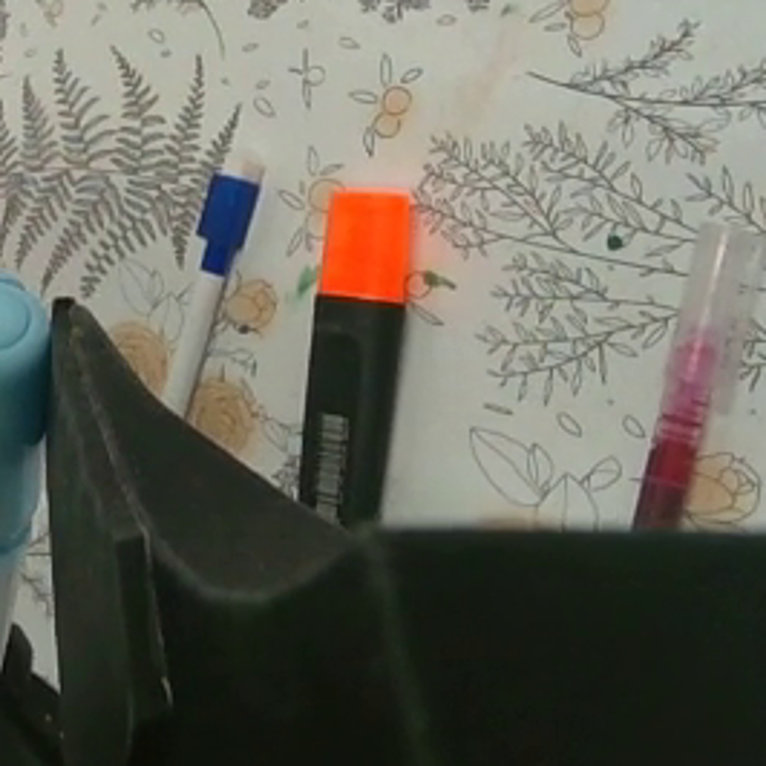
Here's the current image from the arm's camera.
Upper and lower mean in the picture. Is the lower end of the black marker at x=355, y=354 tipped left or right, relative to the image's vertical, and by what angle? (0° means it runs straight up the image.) 7° left
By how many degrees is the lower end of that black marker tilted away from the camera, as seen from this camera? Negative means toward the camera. 1
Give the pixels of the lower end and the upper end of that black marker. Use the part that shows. x=334, y=523 and x=376, y=189
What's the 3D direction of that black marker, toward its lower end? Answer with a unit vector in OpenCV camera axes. [-0.14, 0.99, 0.03]
